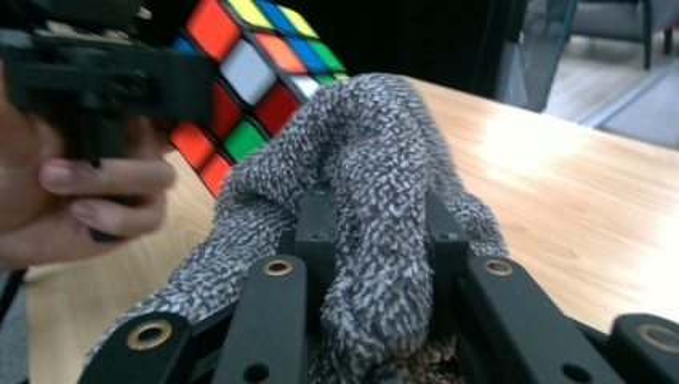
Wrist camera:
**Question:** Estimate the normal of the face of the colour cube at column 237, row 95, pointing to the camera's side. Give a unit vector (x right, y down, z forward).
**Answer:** x=-0.31, y=0.28, z=-0.91

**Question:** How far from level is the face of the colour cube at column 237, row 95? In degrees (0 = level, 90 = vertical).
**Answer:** 71 deg

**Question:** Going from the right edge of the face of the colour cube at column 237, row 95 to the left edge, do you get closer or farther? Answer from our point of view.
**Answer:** farther

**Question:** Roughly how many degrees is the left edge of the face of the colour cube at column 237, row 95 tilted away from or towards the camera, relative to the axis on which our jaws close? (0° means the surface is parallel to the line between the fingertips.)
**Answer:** away by 19 deg

